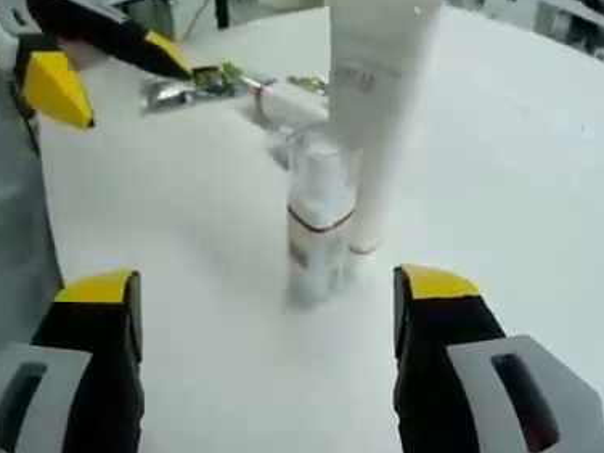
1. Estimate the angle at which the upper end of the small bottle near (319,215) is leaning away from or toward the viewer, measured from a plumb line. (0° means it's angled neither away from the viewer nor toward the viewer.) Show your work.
Ends: upper (323,126); lower (312,303)
Axis, lower to upper (right, down, forward): (0.02, -0.75, -0.66)
Up: (0.01, -0.66, -0.76)
Result: away by 8 degrees
